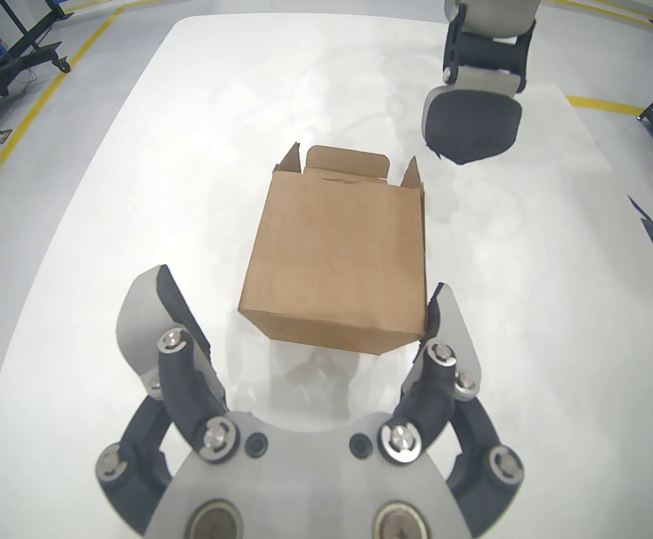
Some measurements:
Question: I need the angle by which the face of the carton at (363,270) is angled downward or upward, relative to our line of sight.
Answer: Upward by 21 deg.

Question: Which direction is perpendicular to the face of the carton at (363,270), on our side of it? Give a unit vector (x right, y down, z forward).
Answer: [0.07, -0.36, -0.93]

